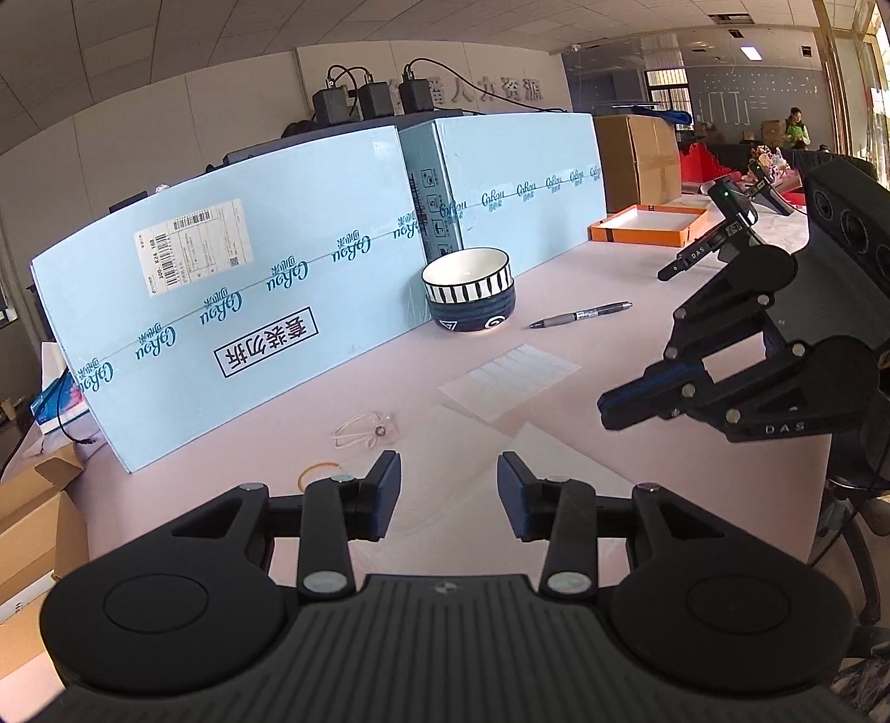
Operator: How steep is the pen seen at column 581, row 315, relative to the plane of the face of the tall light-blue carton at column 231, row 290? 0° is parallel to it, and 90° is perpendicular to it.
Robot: 32°
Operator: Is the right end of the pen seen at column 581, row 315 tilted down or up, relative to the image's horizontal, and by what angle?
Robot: 13° up
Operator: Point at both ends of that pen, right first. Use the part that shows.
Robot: column 632, row 304 and column 529, row 326
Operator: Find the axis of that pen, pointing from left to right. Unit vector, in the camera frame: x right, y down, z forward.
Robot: x=0.97, y=-0.23, z=-0.02
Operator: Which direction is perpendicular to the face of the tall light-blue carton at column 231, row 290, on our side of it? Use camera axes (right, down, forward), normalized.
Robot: x=0.59, y=0.26, z=-0.76
